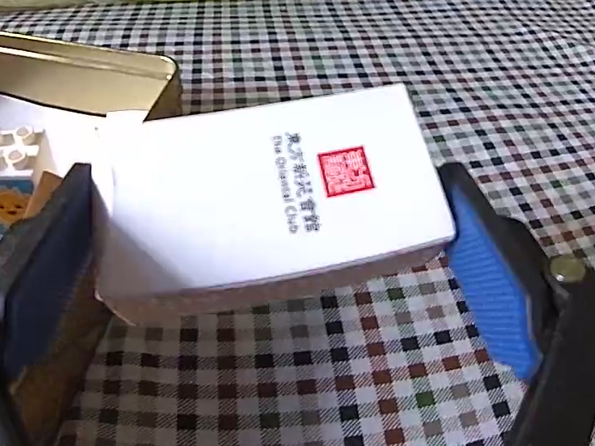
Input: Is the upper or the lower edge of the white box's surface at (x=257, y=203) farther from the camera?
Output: The upper edge
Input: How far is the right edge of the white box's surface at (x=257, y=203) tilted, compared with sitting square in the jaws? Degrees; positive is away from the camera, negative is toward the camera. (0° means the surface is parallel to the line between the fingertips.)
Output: -2
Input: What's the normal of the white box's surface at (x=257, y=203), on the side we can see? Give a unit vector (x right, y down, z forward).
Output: [0.04, -0.28, -0.96]
